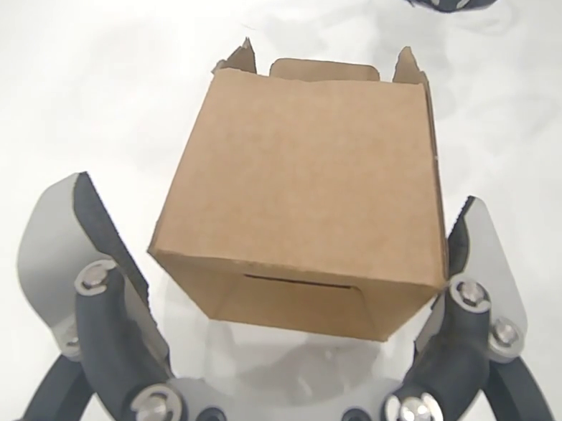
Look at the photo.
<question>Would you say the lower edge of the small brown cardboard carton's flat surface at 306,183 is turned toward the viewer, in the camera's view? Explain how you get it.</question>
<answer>Normal (right, down, forward): (-0.05, -0.53, -0.84)
Result: yes</answer>
